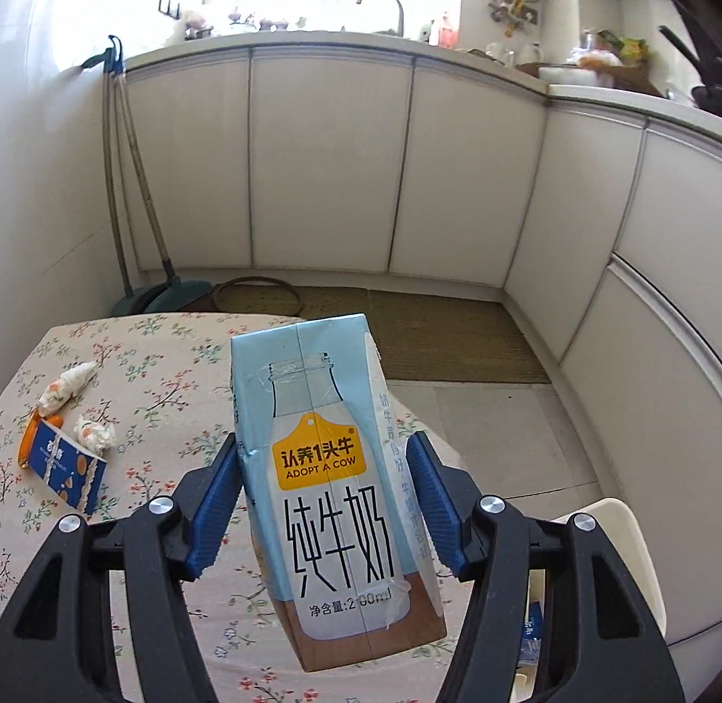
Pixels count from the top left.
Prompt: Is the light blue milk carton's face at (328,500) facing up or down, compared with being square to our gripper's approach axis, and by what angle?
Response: 39° up

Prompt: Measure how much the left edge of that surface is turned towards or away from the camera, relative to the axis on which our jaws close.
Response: 2° away

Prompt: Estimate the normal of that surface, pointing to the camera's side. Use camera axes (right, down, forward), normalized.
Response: [0.06, -0.42, -0.91]

